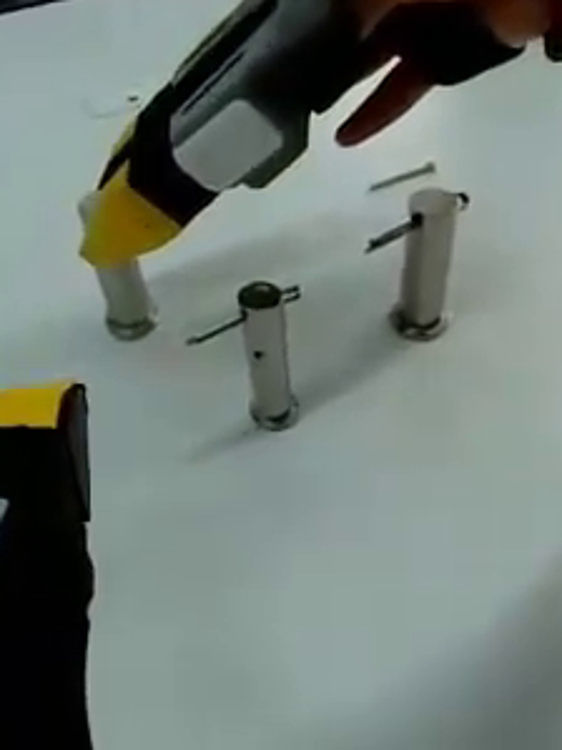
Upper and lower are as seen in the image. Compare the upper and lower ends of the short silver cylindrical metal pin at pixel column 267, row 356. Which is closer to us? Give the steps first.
Ends: upper column 261, row 281; lower column 275, row 430
Axis, lower to upper (right, down, forward): [-0.04, -0.61, -0.79]
Result: Upper.

